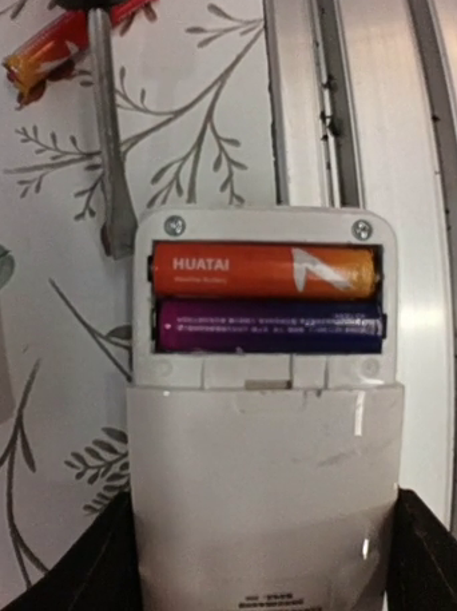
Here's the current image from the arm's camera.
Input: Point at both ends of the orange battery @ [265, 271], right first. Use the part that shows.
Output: [377, 275] and [152, 268]
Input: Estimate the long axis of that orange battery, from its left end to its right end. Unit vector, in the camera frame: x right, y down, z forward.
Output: (1.00, 0.02, 0.02)
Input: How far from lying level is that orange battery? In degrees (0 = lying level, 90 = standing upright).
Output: 1 degree
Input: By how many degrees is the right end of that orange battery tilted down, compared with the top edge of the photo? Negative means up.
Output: 2
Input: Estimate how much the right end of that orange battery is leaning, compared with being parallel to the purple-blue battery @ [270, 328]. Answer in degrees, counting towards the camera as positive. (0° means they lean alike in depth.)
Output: -1
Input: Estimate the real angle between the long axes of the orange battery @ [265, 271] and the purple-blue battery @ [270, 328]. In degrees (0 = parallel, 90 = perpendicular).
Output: 1 degree
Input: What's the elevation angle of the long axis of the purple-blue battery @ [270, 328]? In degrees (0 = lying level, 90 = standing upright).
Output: 2 degrees
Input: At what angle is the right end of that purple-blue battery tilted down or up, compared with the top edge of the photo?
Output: 0 degrees
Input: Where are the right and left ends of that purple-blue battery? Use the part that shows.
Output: [384, 327] and [156, 327]
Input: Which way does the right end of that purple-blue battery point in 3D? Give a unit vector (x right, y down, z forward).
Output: (1.00, 0.01, 0.00)
